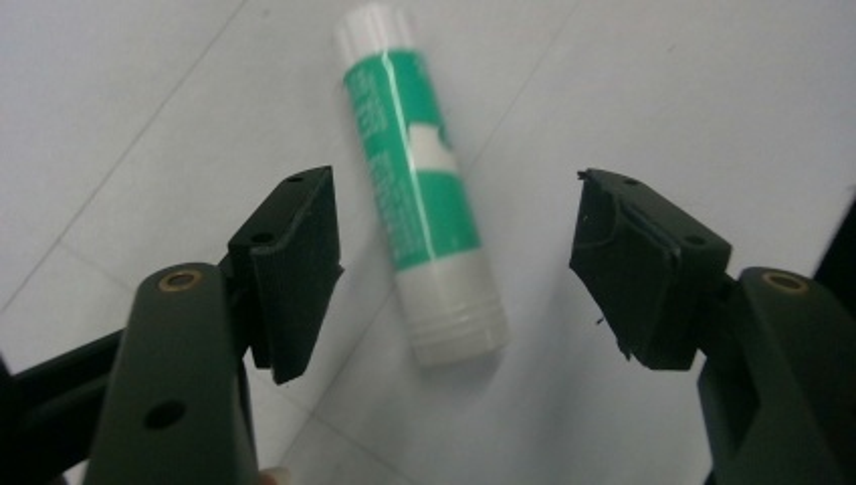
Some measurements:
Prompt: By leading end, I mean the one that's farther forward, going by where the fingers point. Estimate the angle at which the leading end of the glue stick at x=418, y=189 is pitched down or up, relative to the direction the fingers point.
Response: 67° up.

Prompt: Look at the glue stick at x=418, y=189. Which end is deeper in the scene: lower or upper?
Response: Upper.

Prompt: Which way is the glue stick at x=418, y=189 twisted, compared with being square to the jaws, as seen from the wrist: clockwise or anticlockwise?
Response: Anticlockwise.

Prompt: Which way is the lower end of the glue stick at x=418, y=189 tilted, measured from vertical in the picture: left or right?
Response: Right.

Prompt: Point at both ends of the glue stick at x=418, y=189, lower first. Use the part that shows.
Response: x=461, y=359 and x=371, y=3

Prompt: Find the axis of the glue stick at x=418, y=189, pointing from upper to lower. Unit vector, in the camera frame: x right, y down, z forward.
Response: x=0.24, y=0.97, z=-0.09

